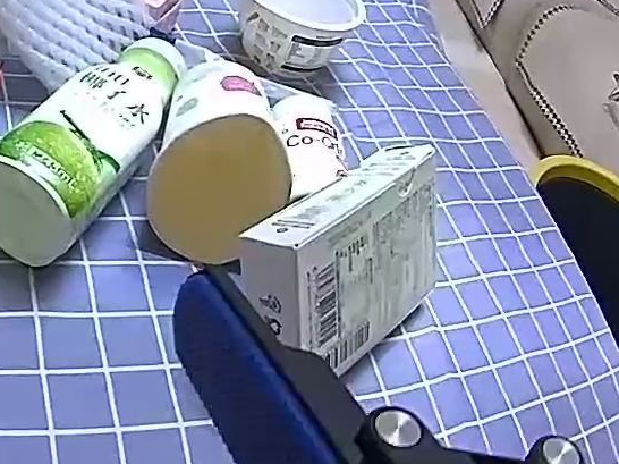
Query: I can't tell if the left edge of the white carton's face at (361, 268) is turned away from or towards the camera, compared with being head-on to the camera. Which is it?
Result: Towards.
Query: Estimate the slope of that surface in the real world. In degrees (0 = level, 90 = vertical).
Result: 52 degrees.
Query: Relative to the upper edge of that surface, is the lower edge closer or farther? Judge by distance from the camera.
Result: Farther.
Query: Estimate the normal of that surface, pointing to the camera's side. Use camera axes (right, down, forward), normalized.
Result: [0.79, 0.13, -0.60]
